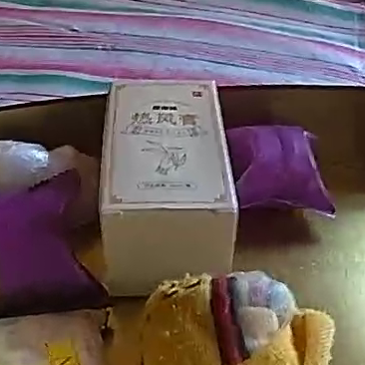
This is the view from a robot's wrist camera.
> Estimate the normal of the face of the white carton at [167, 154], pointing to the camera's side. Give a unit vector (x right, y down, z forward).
(0.04, -0.76, -0.65)
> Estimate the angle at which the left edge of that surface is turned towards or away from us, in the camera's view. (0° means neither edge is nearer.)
towards by 2°
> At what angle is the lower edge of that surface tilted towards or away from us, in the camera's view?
towards by 52°
